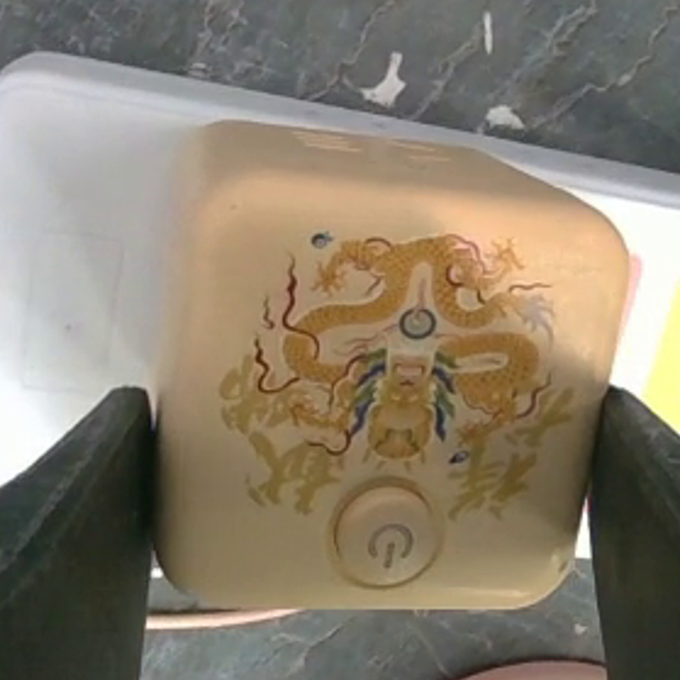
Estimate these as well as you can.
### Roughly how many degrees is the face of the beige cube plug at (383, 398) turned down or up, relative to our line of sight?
18° down

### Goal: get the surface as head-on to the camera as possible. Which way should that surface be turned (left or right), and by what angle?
Turn it 10° left

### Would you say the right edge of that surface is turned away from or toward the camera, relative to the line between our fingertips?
Away

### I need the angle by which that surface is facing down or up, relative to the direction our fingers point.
39° up

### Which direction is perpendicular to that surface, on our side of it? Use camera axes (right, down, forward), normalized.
[0.13, 0.25, -0.96]

